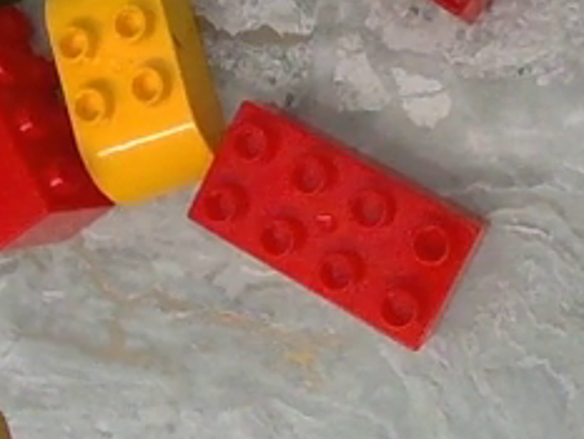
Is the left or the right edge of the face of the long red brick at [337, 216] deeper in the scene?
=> left
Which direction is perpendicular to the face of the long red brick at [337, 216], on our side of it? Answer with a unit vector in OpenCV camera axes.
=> x=-0.34, y=0.09, z=-0.94
